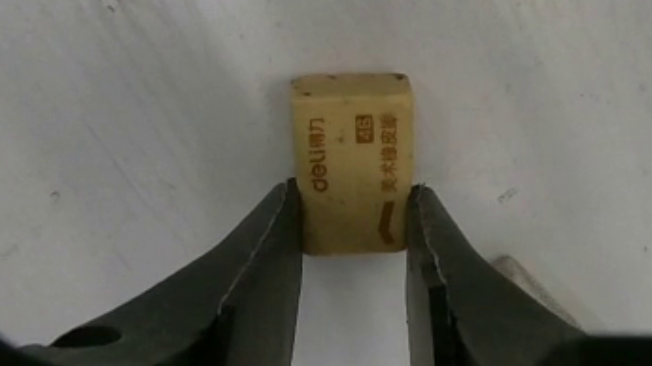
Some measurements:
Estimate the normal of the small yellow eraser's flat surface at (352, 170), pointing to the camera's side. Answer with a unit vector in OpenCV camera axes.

(0.00, 0.47, -0.88)

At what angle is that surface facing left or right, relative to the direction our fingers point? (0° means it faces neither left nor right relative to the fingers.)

5° right

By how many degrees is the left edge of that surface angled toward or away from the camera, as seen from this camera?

2° toward the camera

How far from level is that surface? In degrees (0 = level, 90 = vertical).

2°

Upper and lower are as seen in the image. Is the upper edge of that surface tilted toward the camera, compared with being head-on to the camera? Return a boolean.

True

